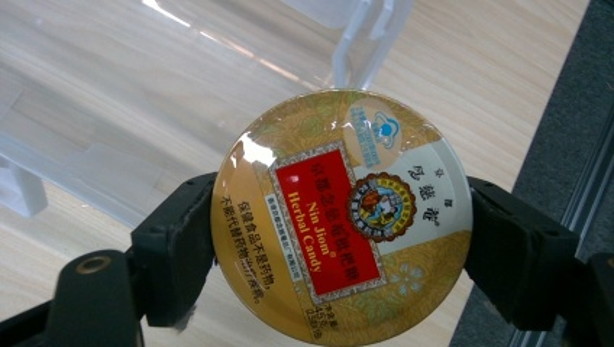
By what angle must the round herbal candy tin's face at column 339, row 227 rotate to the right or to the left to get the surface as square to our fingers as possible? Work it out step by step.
Normal (right, down, forward): (0.01, 0.00, -1.00)
Fingers: (-0.01, -0.31, 0.95)
Result: 0°.
